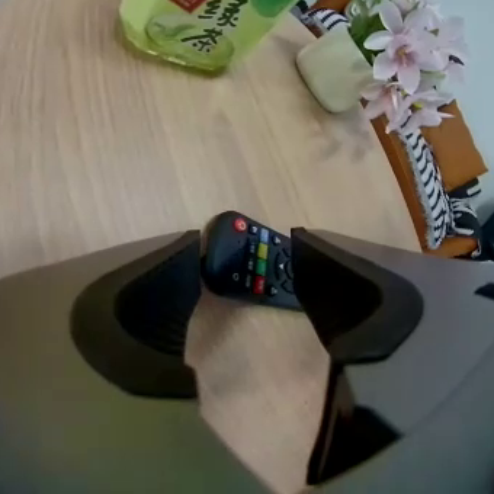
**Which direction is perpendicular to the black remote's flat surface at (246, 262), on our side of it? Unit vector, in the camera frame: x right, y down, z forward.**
(0.52, -0.06, -0.85)

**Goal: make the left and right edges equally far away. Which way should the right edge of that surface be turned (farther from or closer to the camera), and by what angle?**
Turn it closer to the camera by 31°

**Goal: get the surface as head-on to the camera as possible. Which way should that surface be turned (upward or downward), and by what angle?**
0°

